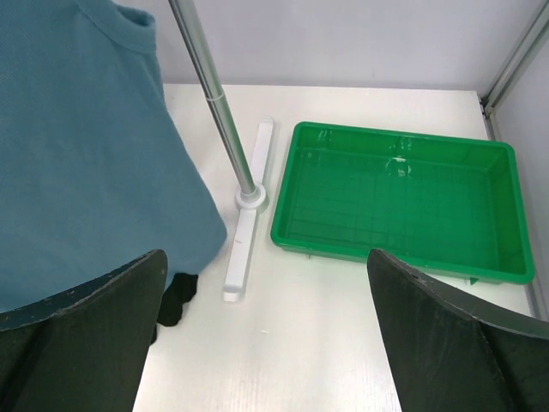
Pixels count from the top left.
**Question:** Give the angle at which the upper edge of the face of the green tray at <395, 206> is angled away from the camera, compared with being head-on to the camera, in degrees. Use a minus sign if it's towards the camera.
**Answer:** 30

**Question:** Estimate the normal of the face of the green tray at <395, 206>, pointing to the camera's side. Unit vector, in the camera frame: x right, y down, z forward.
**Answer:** (-0.07, -0.49, -0.87)

